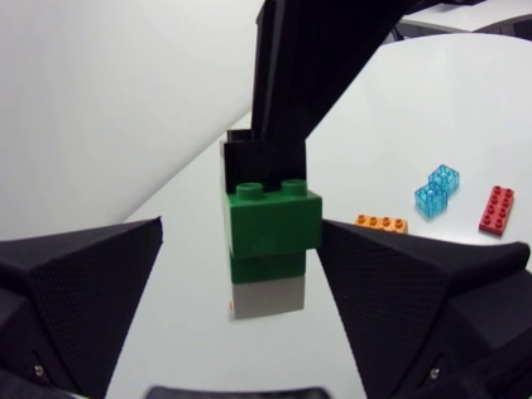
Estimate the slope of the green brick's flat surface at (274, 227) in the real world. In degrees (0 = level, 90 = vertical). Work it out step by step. Normal (right, down, forward): (0.21, 0.27, -0.94)
Up: (-0.39, -0.72, -0.57)
Result: 75 degrees
